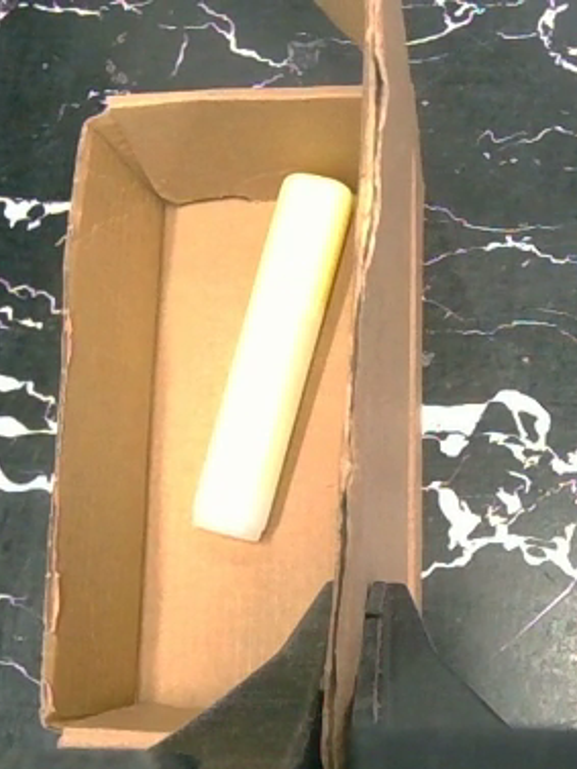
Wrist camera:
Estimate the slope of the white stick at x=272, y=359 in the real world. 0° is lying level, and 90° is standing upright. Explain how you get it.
Ends: lower x=226, y=535; upper x=320, y=176
Axis, upper to lower (right, down, forward): x=-0.25, y=0.95, z=-0.16
Up: x=-0.22, y=-0.29, z=-0.93
Result: 4°
